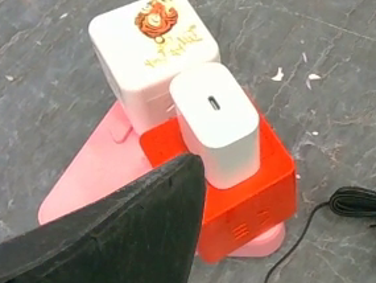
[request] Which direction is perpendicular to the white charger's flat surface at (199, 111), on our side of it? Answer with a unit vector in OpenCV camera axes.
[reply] (-0.16, -0.47, -0.87)
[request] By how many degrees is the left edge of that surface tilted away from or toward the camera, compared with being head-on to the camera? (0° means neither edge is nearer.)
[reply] Away from the camera by 9 deg
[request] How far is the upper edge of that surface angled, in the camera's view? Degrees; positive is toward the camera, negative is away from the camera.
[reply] -32
